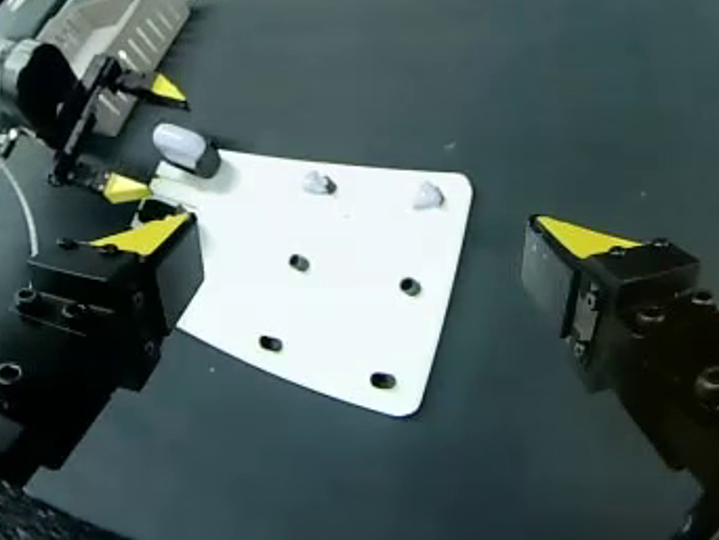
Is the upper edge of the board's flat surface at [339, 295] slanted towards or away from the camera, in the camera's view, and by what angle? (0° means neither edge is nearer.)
14° away from the camera

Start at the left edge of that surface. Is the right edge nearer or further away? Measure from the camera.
Nearer

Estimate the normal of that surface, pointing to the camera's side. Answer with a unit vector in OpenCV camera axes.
[-0.40, -0.26, -0.88]

